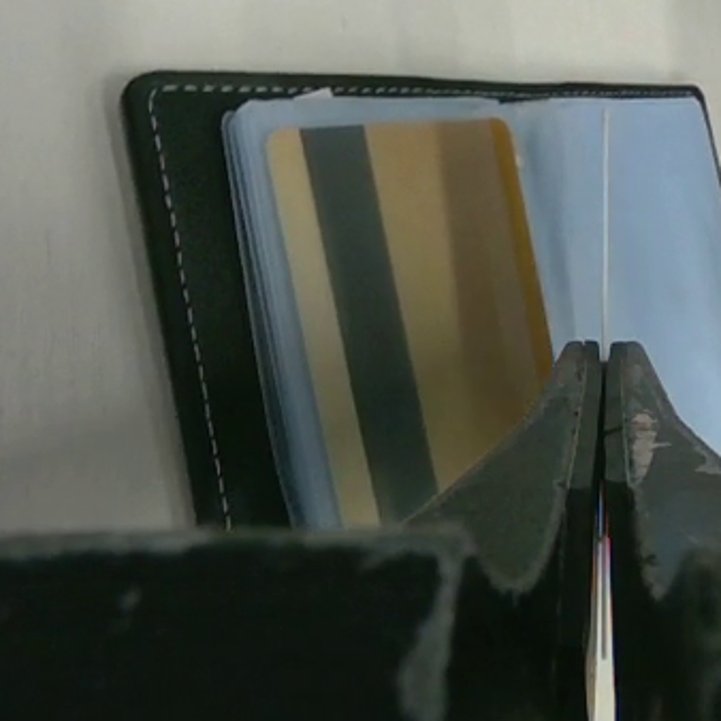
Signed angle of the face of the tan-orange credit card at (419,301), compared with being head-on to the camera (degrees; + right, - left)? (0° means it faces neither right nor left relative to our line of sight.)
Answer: 36
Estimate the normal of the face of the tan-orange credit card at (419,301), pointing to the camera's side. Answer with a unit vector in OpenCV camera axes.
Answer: [0.54, -0.06, -0.84]
